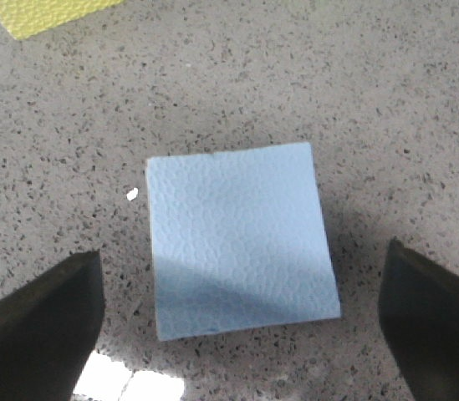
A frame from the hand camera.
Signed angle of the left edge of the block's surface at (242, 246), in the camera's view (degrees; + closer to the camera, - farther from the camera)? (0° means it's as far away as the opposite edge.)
4
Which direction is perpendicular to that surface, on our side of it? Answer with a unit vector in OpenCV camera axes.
(0.04, -0.19, -0.98)
